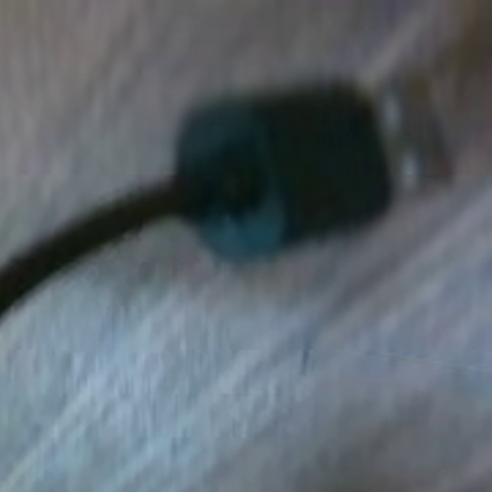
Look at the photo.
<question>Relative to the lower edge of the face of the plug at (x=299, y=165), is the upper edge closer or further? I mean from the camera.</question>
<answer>closer</answer>
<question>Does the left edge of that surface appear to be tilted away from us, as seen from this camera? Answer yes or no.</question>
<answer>yes</answer>
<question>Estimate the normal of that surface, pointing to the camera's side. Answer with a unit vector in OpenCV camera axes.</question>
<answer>[-0.60, 0.17, -0.78]</answer>
